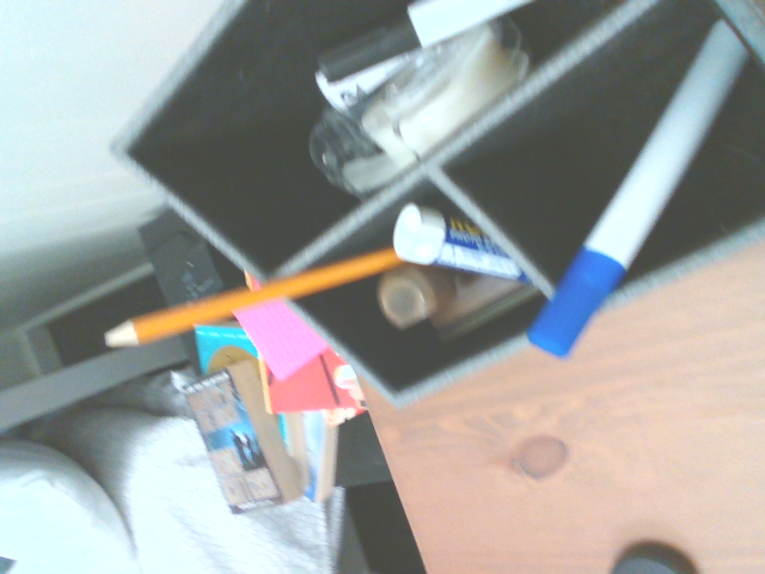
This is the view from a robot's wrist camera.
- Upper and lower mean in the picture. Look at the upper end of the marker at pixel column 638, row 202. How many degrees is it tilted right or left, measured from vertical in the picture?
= 31 degrees right
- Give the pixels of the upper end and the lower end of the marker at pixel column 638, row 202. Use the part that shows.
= column 741, row 30 and column 548, row 352
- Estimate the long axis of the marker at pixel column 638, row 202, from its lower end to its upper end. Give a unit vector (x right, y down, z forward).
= x=0.52, y=-0.85, z=0.05
